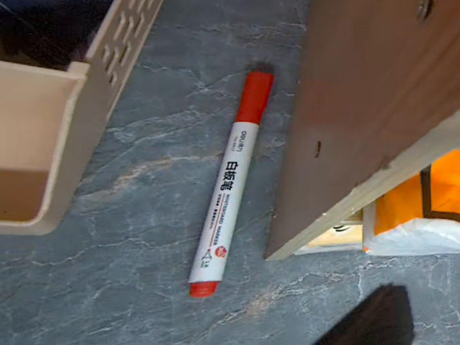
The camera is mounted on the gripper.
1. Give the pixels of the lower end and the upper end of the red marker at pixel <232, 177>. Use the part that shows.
<200, 297> and <260, 71>
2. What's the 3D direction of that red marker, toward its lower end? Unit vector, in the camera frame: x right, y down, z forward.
x=-0.15, y=0.97, z=-0.21
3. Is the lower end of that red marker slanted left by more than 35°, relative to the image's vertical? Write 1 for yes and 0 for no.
0
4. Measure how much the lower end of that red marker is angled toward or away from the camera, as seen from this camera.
12° toward
